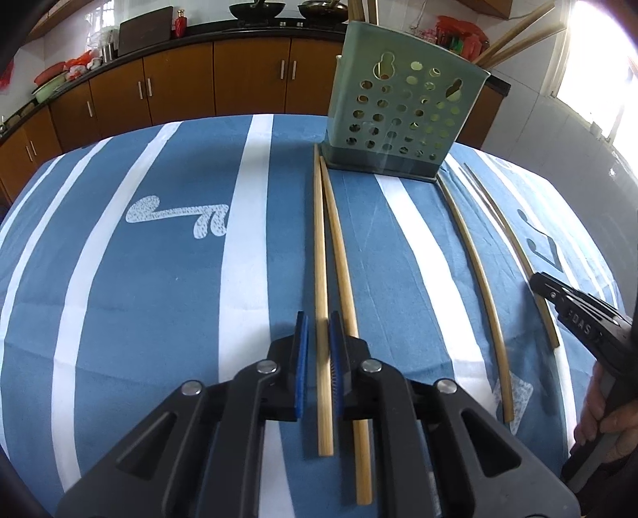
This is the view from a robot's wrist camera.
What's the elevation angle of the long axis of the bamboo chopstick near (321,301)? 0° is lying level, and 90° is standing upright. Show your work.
Ends: upper (316,144); lower (326,456)
Axis, lower to upper (right, down, forward): [-0.02, -0.81, 0.59]
Up: [0.14, -0.59, -0.79]
Result: 0°
